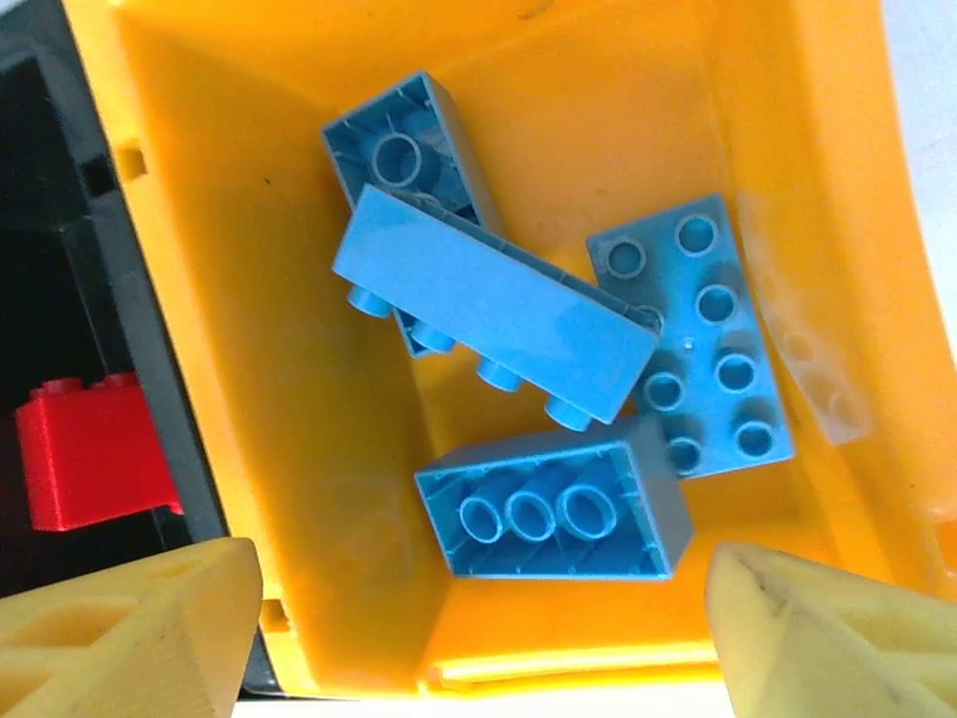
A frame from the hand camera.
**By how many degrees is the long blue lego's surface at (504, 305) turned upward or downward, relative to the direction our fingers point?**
16° up

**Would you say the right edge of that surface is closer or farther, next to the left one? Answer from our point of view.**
closer

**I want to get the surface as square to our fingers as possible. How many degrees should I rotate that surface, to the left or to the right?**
turn it 16° right

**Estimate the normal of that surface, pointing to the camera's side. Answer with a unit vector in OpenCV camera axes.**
x=-0.27, y=0.18, z=-0.95

